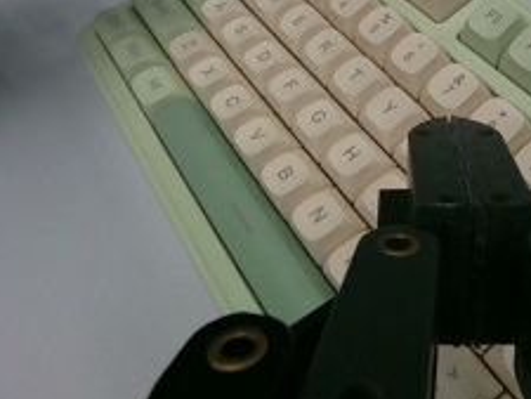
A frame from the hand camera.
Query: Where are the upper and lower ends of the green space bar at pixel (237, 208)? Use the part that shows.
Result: (169, 98) and (306, 316)
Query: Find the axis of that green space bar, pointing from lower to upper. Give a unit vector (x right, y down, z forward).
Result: x=-0.46, y=-0.69, z=0.56
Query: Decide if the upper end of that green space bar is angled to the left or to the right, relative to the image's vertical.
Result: left
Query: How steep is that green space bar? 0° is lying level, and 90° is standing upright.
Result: 0 degrees
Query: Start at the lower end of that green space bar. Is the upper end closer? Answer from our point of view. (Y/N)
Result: N
